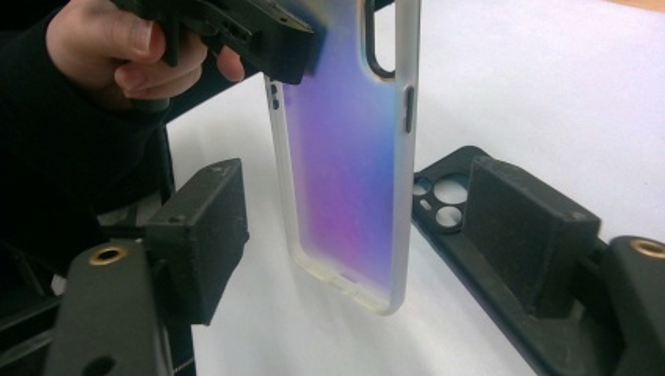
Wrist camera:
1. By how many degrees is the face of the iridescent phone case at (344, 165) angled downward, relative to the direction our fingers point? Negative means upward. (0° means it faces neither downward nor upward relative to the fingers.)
17
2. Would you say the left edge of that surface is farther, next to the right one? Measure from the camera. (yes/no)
Yes.
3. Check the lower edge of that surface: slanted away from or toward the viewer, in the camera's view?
Away.
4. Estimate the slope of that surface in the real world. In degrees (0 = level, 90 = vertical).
68°.
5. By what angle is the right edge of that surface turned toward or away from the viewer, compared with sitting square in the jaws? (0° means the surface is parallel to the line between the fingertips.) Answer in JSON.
{"direction": "toward", "degrees": 39}
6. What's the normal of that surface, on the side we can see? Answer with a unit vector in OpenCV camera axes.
[-0.63, 0.44, -0.64]
